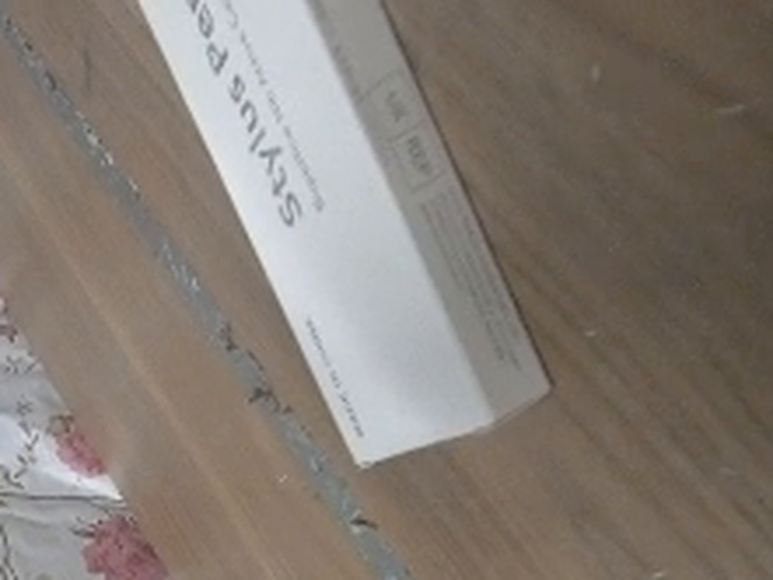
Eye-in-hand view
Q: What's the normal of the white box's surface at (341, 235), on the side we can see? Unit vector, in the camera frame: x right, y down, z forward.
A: [-0.72, 0.36, -0.58]
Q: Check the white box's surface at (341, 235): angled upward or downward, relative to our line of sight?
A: down
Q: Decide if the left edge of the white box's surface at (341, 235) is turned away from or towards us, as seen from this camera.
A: away
